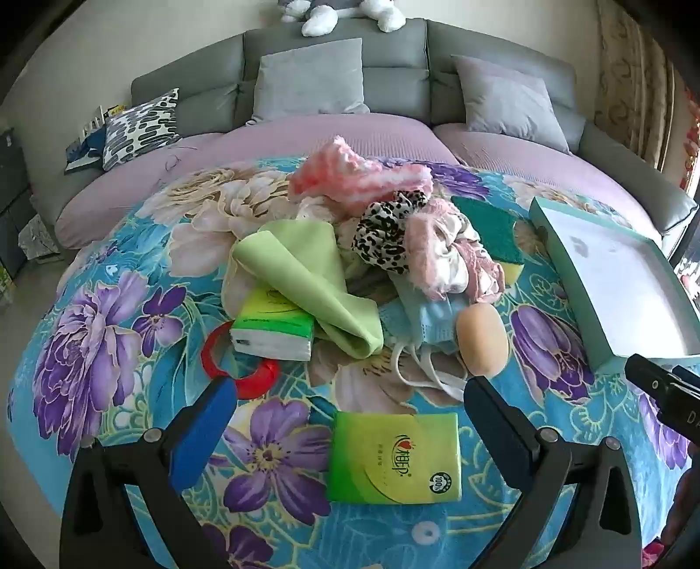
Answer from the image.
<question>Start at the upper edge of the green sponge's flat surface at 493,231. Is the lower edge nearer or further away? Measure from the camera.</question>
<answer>Nearer.</answer>
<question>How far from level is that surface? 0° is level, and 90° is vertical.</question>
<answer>2°.</answer>
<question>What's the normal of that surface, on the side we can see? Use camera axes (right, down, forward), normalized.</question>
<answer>x=0.01, y=-0.69, z=-0.73</answer>
